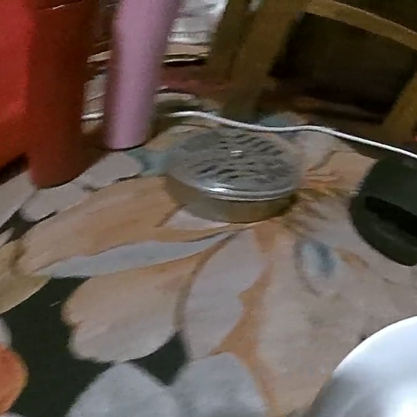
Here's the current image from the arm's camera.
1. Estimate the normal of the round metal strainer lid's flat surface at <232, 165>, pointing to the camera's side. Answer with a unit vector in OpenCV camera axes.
(0.14, -0.79, -0.59)
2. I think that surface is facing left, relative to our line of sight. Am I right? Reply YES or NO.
NO
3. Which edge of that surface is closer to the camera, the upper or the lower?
Lower
